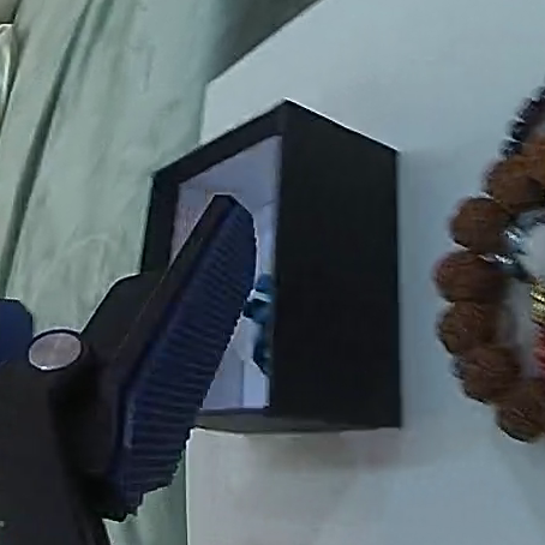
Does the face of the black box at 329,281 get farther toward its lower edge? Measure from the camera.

no

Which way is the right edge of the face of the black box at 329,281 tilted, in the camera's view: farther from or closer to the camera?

farther

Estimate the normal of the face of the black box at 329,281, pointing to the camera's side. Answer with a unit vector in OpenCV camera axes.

[0.58, -0.17, -0.80]

